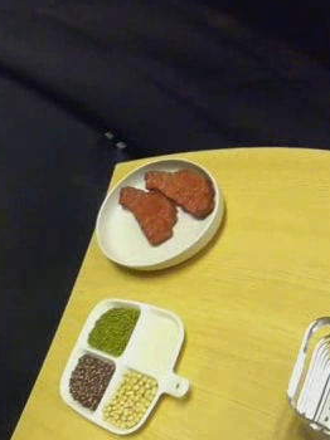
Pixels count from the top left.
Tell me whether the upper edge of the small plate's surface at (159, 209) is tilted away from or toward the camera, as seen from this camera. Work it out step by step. Normal (right, down, forward): x=-0.62, y=-0.40, z=-0.68
Result: away
